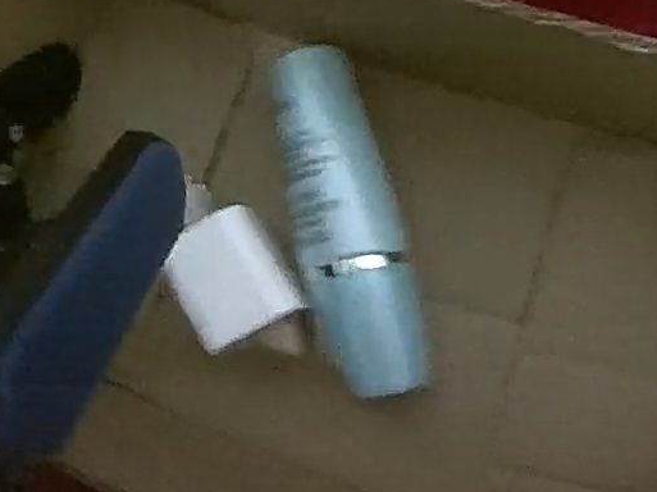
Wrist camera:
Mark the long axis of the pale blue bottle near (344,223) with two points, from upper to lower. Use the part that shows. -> (305,45) and (392,399)
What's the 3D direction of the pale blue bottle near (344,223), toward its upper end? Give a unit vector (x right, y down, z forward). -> (-0.21, -0.97, 0.10)
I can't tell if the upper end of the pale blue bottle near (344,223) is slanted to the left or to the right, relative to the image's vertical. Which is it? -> left
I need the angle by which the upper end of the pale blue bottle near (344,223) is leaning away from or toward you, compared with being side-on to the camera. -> away by 8°
